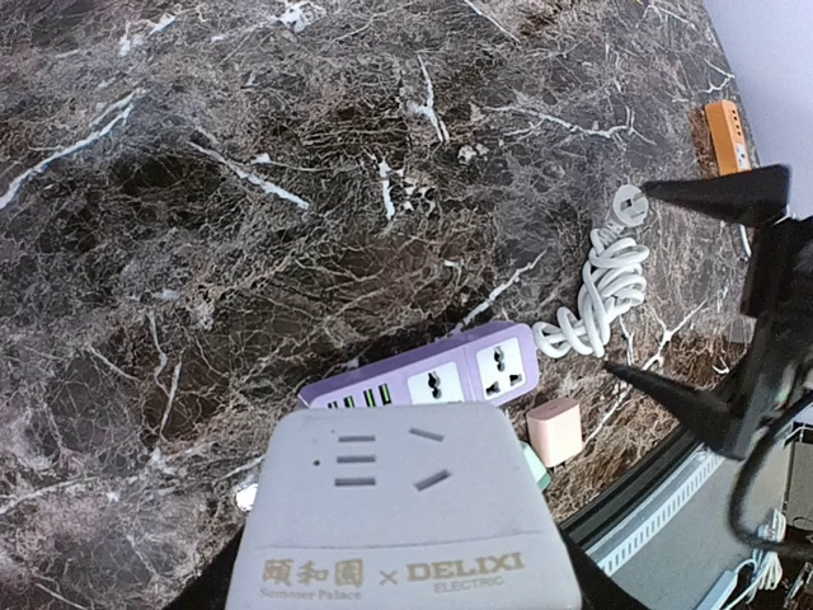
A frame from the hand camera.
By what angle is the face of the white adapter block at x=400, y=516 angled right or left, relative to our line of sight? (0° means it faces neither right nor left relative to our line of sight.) left by 1°
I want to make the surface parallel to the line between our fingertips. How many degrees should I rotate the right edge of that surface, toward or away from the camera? 0°
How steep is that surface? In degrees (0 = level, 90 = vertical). 68°
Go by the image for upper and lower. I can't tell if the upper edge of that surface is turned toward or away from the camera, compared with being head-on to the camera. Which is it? away from the camera
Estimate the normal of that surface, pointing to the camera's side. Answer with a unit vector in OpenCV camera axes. (-0.01, -0.91, -0.42)
